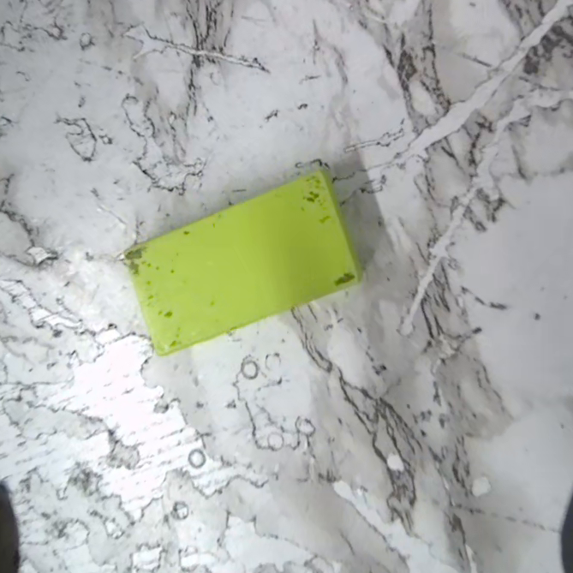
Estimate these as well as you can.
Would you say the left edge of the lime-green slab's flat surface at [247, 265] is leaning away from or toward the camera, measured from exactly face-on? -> Away from the camera
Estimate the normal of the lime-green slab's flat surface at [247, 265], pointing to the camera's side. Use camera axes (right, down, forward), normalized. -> x=-0.17, y=0.16, z=-0.97
